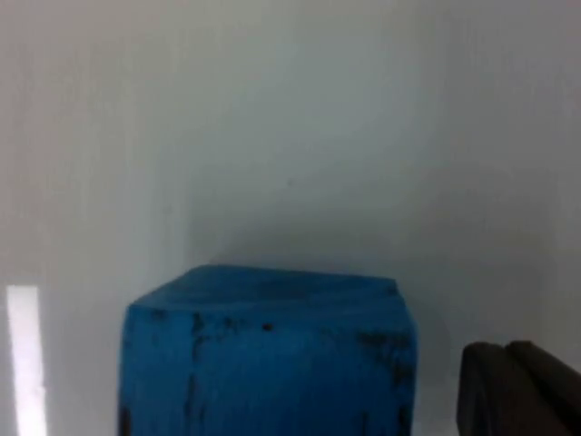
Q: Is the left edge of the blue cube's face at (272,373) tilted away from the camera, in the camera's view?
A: yep
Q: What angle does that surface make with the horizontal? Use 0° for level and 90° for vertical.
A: 3 degrees
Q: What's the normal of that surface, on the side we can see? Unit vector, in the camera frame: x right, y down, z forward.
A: (-0.13, -0.04, -0.99)
